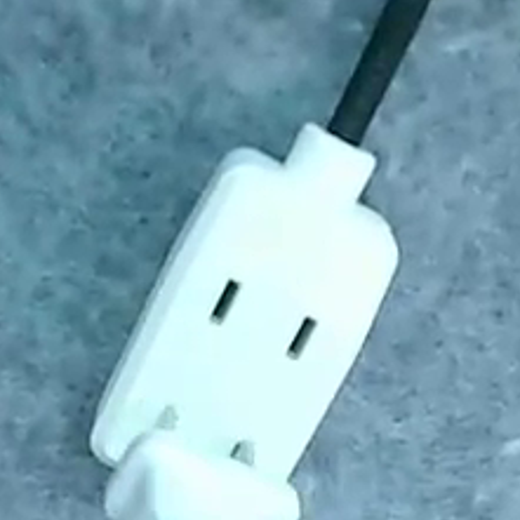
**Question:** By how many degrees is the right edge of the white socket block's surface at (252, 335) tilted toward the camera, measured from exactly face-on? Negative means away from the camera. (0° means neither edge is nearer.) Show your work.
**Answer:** Normal (right, down, forward): x=0.03, y=0.24, z=-0.97
Result: -1

